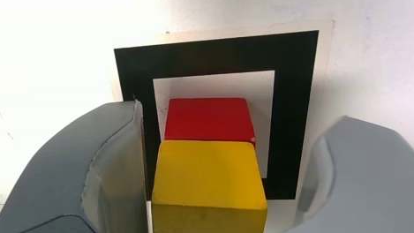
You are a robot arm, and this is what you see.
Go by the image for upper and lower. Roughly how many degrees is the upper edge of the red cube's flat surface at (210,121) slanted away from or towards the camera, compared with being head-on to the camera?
Away by 59 degrees.
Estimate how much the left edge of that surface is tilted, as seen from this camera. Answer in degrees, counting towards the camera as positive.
1
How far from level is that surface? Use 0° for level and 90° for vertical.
90 degrees.
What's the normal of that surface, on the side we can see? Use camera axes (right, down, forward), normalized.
[0.01, -0.86, -0.51]
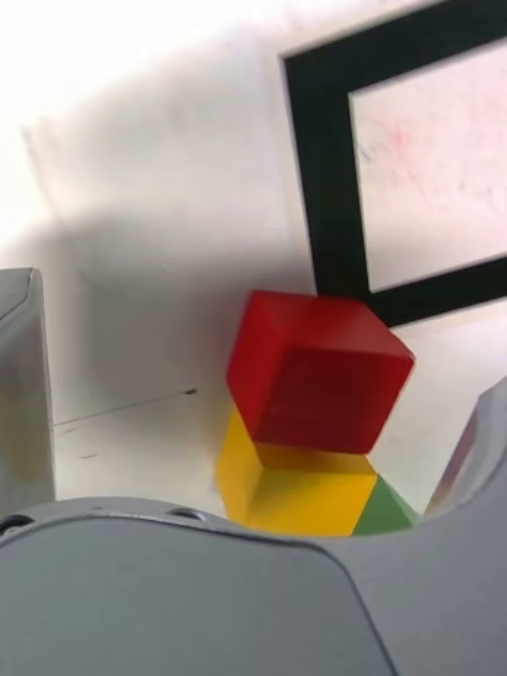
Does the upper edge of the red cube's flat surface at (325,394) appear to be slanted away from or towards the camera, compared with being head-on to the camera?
Towards.
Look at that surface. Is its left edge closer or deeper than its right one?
Closer.
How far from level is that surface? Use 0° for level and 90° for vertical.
5 degrees.
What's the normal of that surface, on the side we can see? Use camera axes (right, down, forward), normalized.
[0.19, 0.47, -0.86]
